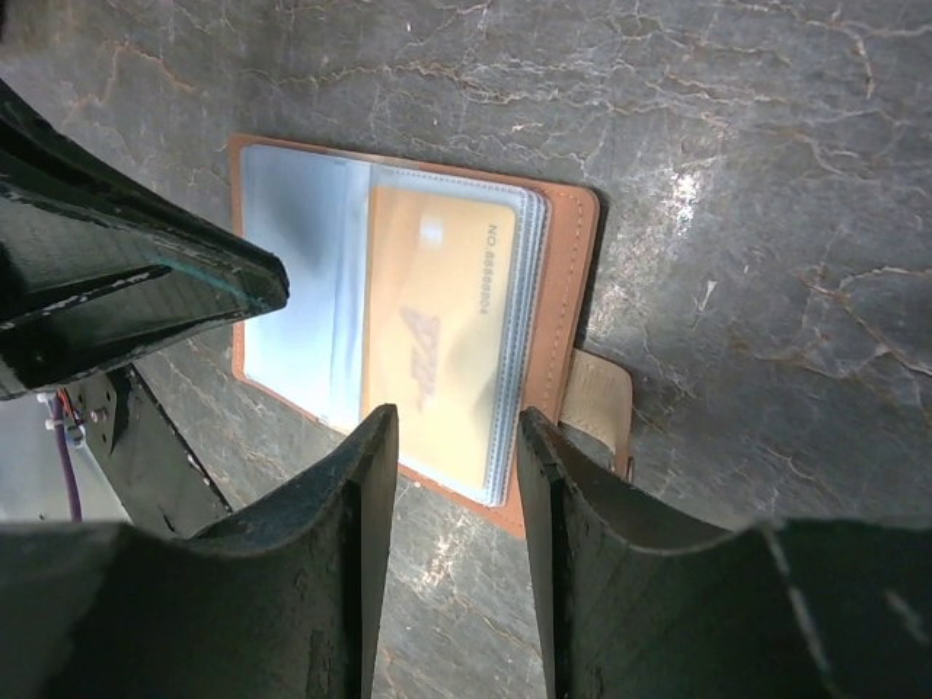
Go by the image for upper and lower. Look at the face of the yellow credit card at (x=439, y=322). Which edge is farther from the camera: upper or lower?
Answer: lower
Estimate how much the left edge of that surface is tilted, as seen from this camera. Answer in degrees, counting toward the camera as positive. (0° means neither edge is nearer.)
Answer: -43
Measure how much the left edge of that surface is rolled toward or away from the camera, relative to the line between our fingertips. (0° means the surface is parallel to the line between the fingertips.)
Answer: away by 40 degrees
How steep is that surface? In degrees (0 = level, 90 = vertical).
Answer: 1 degree
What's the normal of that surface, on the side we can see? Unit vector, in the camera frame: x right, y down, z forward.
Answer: [-0.64, 0.18, -0.75]
